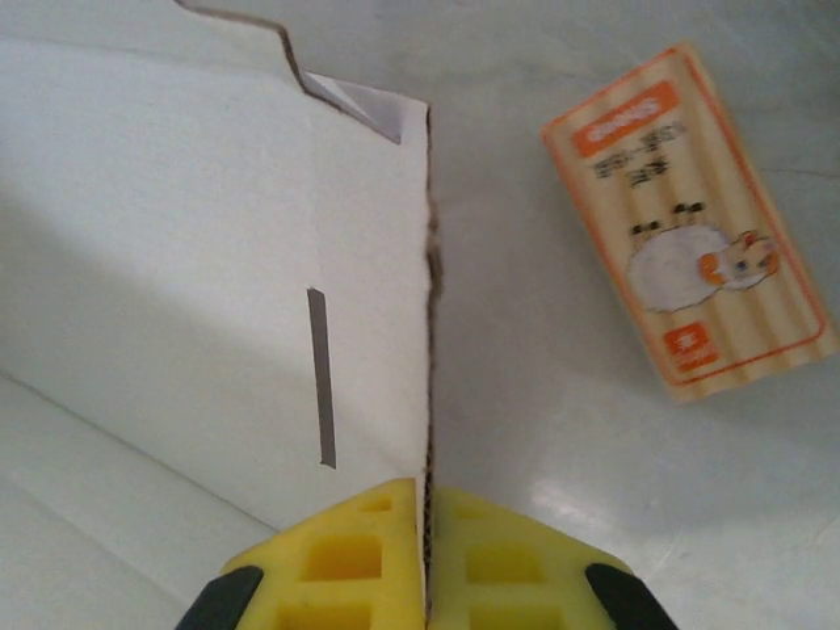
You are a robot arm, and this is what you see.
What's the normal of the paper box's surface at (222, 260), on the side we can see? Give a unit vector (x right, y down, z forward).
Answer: [-0.40, 0.24, -0.88]
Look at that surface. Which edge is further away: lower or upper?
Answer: the lower edge
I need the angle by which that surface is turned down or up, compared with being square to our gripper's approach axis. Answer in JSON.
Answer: {"direction": "up", "degrees": 11}
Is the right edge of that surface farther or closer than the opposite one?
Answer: closer
